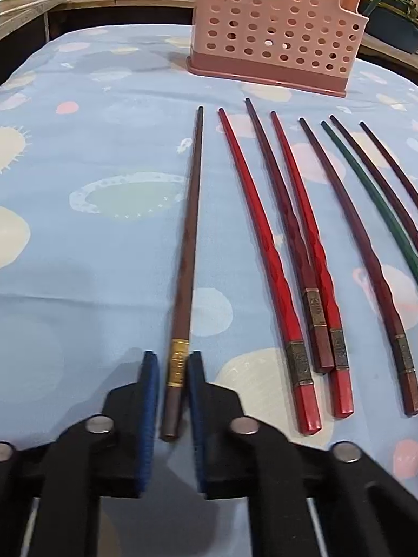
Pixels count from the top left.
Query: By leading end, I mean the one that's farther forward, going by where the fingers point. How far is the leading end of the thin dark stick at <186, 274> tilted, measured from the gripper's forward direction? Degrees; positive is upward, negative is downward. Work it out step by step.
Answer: Ends: upper <200, 106>; lower <168, 441>
Axis, lower to upper (right, down, forward): x=0.04, y=-0.82, z=0.57
Fingers: x=-0.12, y=-0.28, z=0.95
Result: 40
